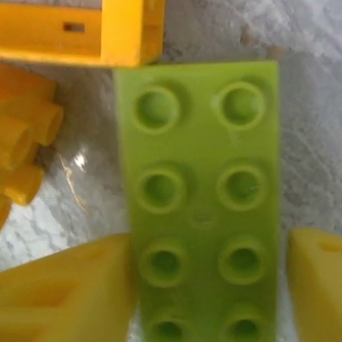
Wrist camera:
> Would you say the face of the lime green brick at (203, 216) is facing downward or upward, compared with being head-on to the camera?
down
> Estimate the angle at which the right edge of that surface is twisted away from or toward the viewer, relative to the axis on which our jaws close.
away by 1°
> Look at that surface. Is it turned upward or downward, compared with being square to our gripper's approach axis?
up
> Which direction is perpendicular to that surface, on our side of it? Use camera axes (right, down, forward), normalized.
(-0.07, 0.34, -0.94)
